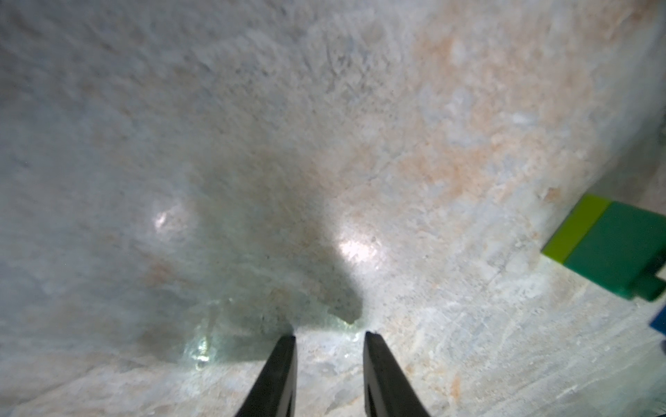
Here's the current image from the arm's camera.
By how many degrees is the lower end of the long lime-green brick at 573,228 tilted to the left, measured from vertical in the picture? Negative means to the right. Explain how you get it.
Ends: lower 551,258; upper 598,196
Result: 37
